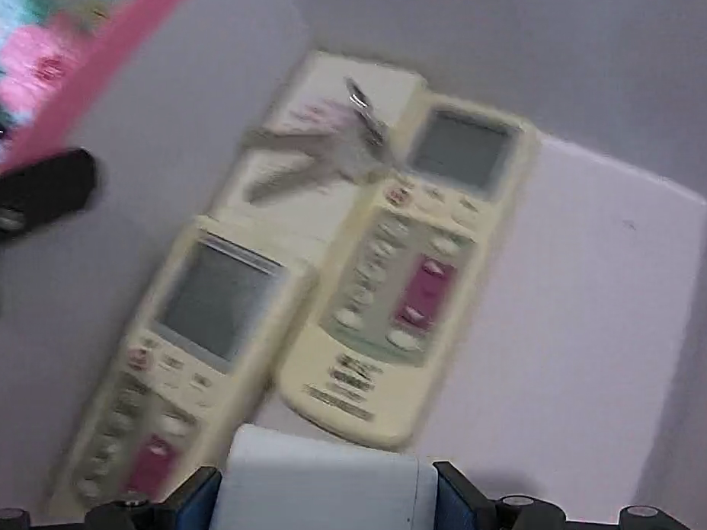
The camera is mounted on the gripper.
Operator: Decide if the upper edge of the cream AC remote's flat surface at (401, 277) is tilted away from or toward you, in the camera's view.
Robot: away
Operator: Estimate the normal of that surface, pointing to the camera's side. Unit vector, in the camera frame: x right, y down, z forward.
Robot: [-0.11, -0.44, -0.89]
